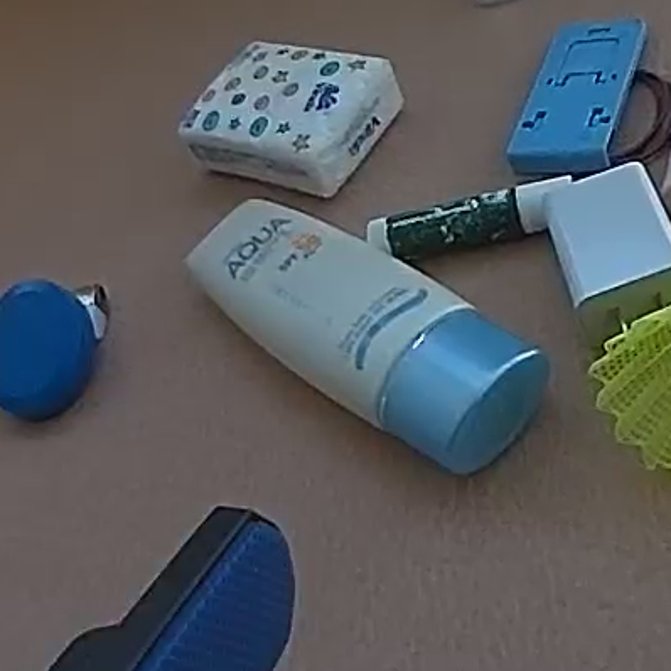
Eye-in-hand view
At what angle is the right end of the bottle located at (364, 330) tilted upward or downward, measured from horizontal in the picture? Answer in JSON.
{"direction": "down", "degrees": 34}
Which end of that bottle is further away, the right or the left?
Left
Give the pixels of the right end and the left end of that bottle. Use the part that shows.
(523, 433) and (209, 222)
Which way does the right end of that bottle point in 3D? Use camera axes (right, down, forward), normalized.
[0.60, 0.41, -0.68]
